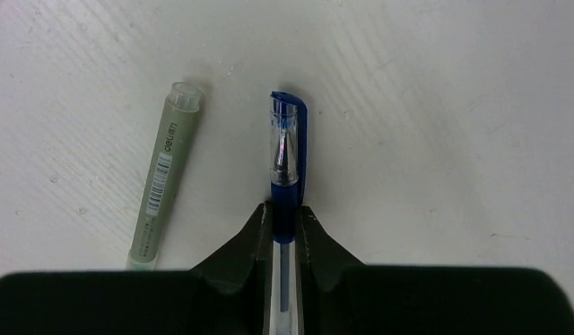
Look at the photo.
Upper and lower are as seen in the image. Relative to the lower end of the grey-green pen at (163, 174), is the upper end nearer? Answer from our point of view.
yes
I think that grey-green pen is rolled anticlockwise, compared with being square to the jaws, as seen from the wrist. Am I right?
no
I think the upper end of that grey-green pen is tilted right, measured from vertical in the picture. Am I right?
yes
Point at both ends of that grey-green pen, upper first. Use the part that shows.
(188, 84) and (138, 270)
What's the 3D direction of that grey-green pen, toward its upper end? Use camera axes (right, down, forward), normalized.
(0.37, -0.81, -0.46)
